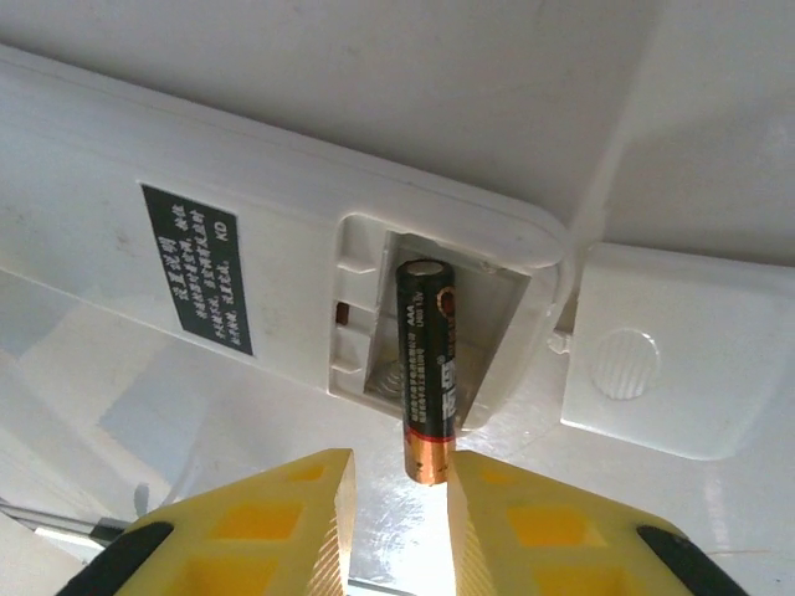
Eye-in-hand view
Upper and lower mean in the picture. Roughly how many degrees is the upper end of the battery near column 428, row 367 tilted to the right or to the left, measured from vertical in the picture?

0 degrees.

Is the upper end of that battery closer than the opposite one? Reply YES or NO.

YES

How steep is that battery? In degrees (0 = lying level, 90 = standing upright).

15 degrees.

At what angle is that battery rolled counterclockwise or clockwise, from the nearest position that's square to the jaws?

CCW by 2 degrees.

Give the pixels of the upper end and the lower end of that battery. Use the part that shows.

column 427, row 258 and column 429, row 483

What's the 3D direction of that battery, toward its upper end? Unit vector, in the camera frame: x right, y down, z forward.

[-0.04, -0.89, -0.46]

